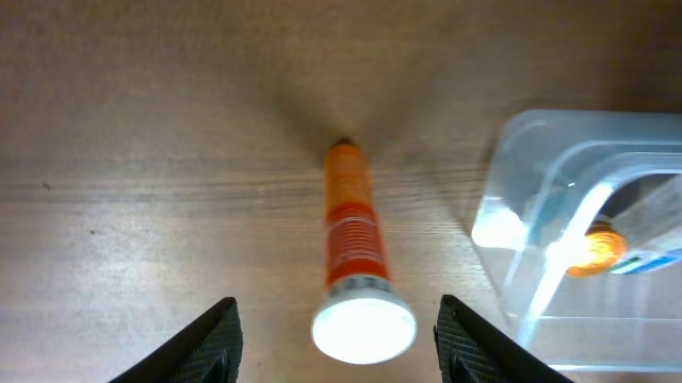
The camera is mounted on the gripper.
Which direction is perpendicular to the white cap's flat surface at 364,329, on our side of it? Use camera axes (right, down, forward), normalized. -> (0.04, 0.42, -0.91)
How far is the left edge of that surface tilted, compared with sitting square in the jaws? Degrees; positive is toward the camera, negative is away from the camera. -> 3
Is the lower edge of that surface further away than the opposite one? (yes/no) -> Yes
